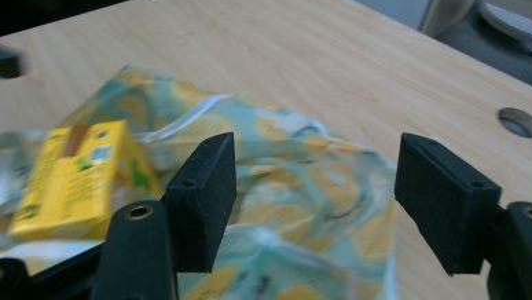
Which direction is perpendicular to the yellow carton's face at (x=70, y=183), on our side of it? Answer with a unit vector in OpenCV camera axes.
[-0.03, -0.61, -0.79]
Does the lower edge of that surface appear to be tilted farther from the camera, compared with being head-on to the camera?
No.
